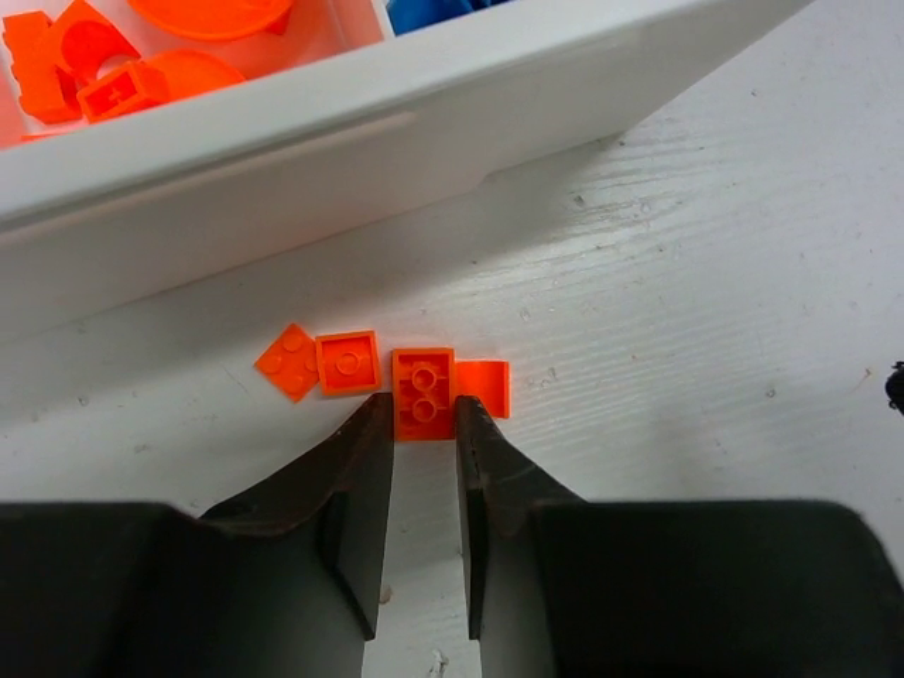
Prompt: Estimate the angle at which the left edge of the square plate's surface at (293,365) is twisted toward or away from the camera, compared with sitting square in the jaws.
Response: 2° toward

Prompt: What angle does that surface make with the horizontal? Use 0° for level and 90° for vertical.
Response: 4°

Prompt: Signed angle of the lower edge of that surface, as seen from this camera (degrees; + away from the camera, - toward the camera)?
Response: 3

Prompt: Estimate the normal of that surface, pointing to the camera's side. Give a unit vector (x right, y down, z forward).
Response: [0.03, 0.01, -1.00]

